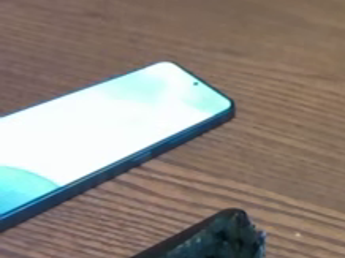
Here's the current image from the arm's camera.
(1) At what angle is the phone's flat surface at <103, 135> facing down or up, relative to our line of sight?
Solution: up by 49 deg
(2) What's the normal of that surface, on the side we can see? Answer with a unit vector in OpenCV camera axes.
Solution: [-0.09, -0.75, -0.65]
